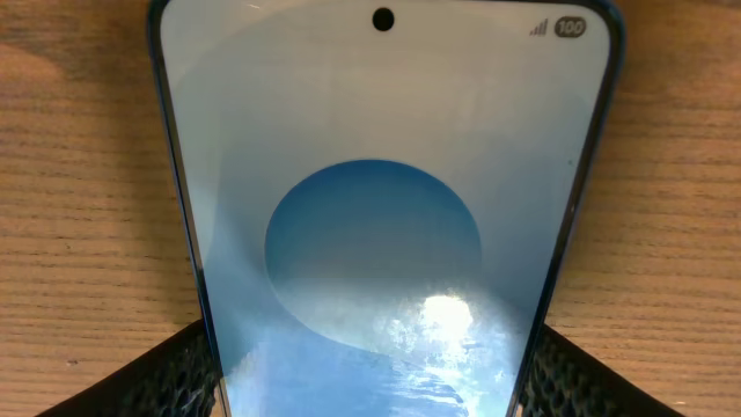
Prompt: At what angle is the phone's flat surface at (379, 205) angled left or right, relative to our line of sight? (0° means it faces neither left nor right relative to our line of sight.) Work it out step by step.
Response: Normal (right, down, forward): (-0.03, 0.41, -0.91)
Result: Left by 1°.

